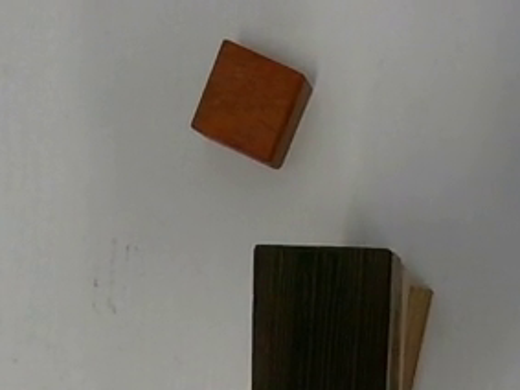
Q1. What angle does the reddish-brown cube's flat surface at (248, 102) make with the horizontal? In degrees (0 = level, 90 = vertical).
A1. 2 deg

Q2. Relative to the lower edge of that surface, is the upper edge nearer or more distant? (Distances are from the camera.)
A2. more distant

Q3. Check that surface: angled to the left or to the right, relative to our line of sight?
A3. left

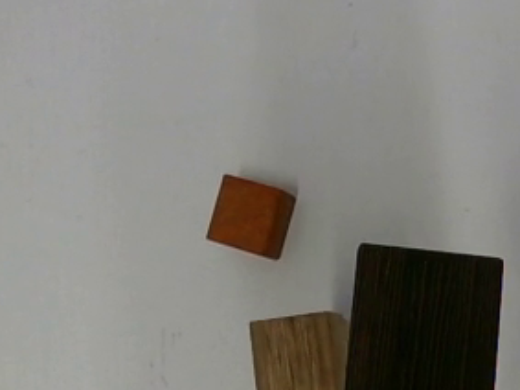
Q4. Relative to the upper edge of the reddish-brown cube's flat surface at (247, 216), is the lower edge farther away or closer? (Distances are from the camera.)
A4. closer

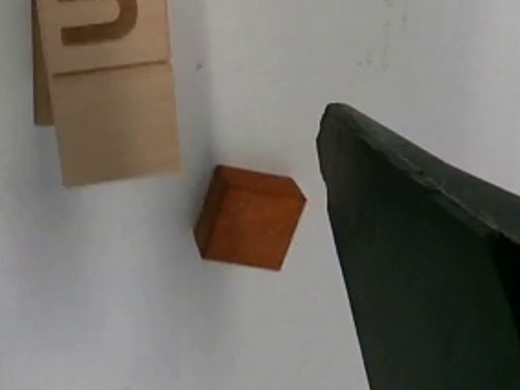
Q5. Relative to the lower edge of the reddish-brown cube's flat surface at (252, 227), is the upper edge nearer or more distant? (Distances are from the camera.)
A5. nearer

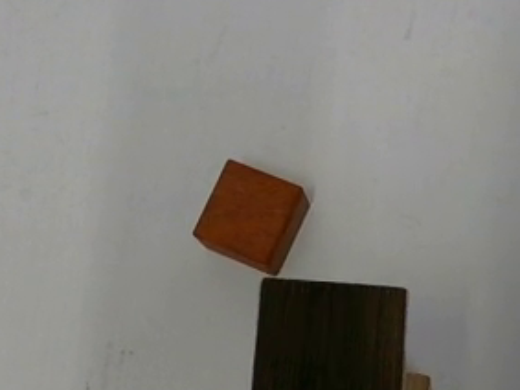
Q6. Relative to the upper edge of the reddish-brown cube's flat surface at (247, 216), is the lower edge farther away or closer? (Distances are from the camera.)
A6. closer

